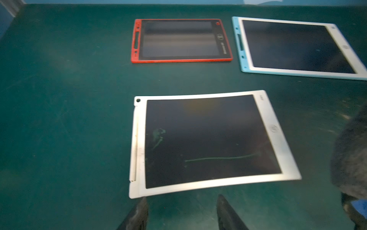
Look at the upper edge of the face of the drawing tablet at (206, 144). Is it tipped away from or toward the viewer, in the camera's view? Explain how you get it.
Normal (right, down, forward): x=0.06, y=-0.47, z=-0.88
Result: Away
